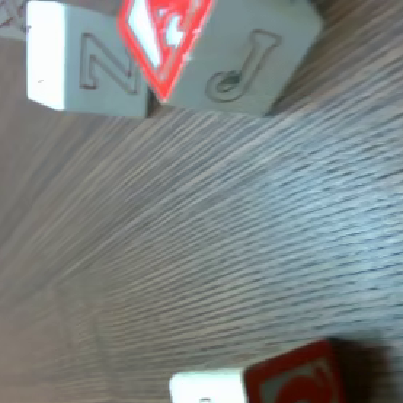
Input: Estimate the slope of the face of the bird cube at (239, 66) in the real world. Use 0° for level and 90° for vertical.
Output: 89°
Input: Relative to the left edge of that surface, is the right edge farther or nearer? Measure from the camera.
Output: farther
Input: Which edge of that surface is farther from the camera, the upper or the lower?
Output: lower
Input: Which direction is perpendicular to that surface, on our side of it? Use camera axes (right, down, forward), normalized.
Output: [0.39, 0.76, -0.52]
